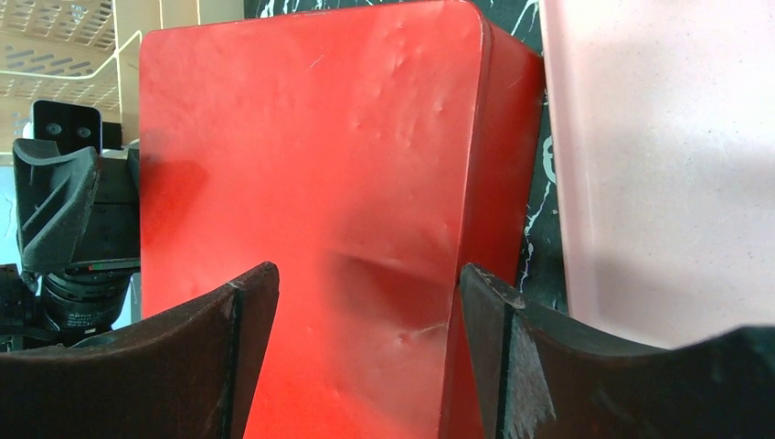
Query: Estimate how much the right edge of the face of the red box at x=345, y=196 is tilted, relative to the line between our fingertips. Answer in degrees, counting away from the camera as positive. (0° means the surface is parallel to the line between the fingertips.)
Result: -29
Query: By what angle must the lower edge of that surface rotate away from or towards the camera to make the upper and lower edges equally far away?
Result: Turn it towards the camera by 3 degrees
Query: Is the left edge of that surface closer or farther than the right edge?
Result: Farther
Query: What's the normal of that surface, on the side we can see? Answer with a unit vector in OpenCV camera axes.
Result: x=-0.47, y=0.09, z=-0.88
